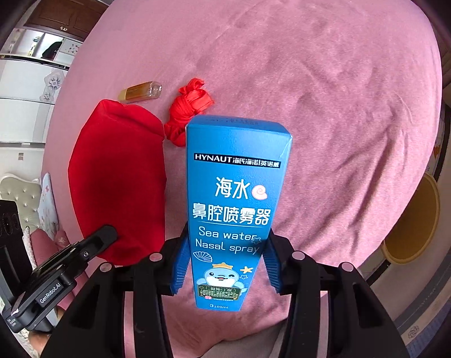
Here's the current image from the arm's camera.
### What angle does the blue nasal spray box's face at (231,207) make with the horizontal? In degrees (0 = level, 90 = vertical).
31 deg.

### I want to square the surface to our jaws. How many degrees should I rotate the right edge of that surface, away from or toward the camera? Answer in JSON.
{"turn": "away", "degrees": 2}

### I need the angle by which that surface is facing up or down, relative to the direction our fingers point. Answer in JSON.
{"direction": "down", "degrees": 9}

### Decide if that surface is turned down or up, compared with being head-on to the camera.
Down.

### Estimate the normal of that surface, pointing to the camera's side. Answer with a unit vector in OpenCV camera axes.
[-0.04, 0.38, -0.92]

